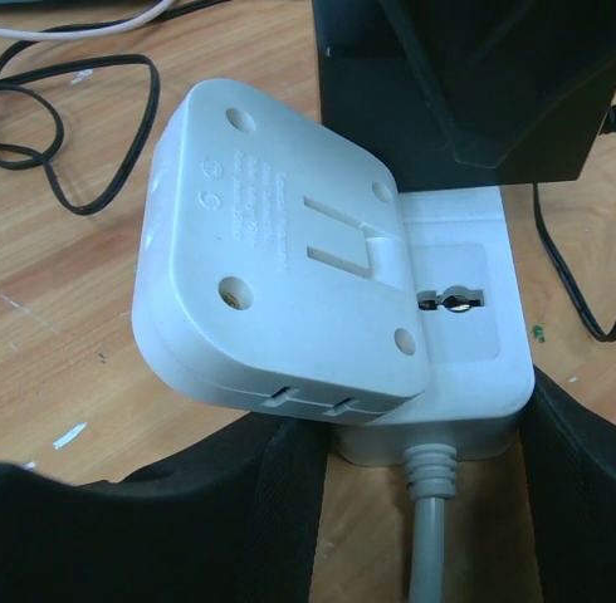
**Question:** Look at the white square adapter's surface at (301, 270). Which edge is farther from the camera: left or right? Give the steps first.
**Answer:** Normal (right, down, forward): (0.52, -0.49, -0.70)
Result: The right edge

